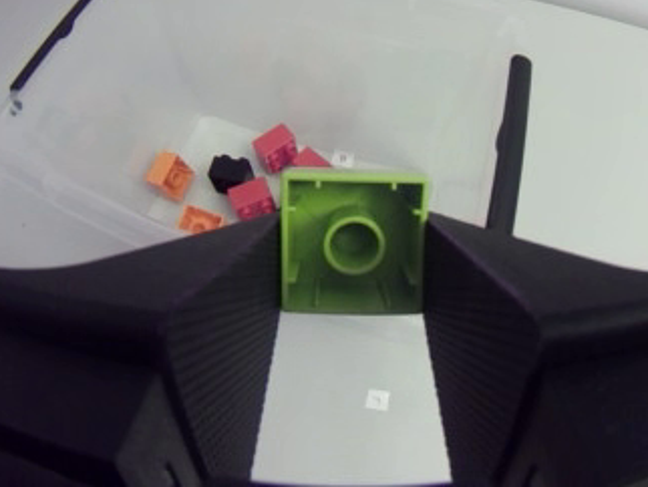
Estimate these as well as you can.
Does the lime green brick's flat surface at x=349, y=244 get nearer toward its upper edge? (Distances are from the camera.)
Yes.
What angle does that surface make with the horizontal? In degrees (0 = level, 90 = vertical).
29°.
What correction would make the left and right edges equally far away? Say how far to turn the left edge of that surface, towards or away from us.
Turn it away from us by 4°.
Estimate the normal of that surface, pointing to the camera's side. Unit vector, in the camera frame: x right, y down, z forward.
x=0.01, y=0.19, z=-0.98
